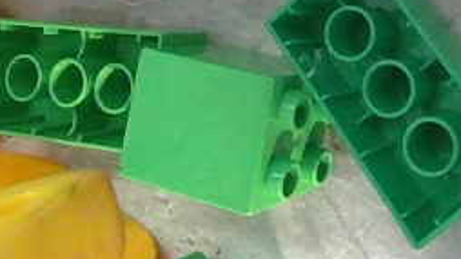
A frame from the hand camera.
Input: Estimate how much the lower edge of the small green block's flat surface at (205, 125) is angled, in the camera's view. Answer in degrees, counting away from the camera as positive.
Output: 9
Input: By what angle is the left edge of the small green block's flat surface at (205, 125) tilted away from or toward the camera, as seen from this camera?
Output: Away by 36°
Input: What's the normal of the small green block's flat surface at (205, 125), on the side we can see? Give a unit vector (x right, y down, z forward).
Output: (-0.56, 0.13, -0.82)
